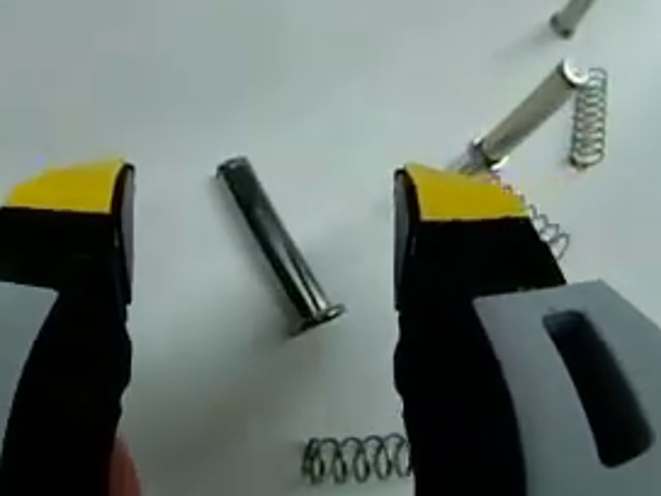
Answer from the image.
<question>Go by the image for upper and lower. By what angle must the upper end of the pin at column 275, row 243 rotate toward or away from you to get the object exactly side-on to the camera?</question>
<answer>Turn it toward me by 4°.</answer>
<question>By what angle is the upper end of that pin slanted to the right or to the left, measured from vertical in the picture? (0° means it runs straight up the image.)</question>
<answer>Left by 30°.</answer>
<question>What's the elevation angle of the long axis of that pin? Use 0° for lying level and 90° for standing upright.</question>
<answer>3°.</answer>
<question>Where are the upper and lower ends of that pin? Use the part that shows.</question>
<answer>column 229, row 160 and column 325, row 324</answer>
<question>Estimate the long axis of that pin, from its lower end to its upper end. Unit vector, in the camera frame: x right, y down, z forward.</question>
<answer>(-0.51, -0.86, 0.02)</answer>
